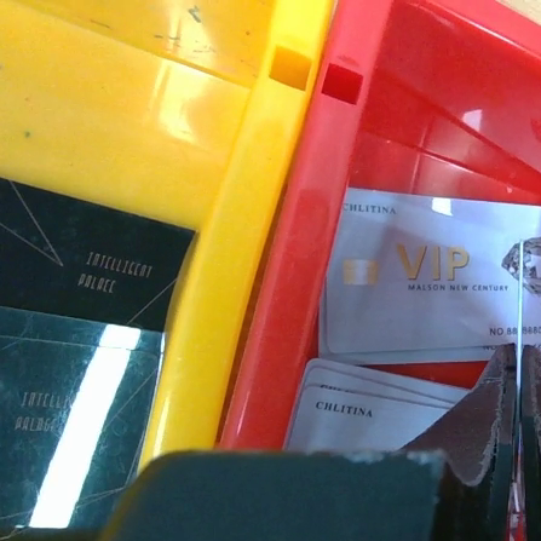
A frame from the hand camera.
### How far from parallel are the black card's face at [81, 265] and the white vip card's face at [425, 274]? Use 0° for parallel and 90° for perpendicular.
2°

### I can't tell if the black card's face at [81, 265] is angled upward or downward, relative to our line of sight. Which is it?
up

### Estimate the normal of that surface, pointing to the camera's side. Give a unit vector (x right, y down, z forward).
x=0.04, y=-0.15, z=-0.99

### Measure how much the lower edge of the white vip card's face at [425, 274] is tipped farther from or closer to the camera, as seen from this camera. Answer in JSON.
{"direction": "closer", "degrees": 6}

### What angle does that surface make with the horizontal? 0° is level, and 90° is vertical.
3°

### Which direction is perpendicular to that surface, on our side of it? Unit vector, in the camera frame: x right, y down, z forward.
x=0.04, y=-0.11, z=-0.99

